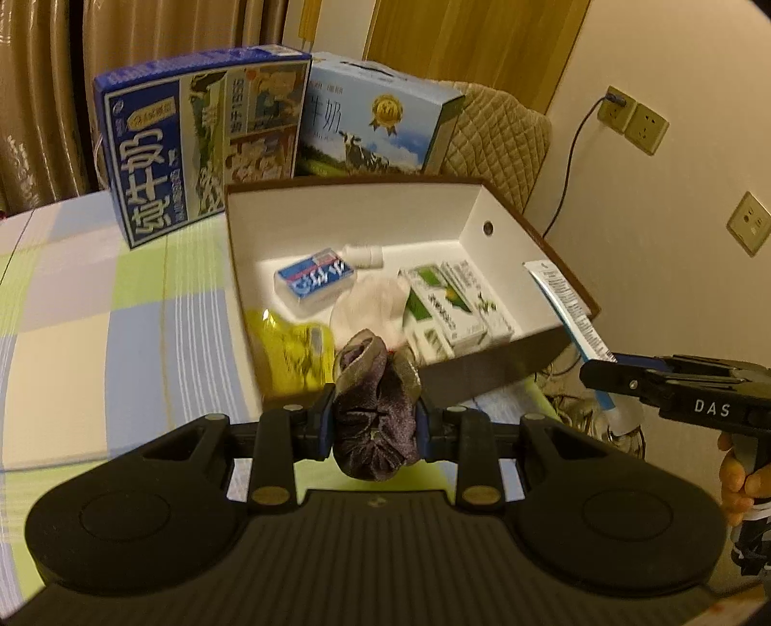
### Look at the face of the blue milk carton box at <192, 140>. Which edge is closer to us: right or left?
the left edge

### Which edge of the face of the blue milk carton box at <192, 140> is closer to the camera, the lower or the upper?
the upper edge

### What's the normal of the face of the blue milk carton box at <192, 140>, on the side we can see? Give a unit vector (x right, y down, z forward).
(0.69, 0.65, -0.32)

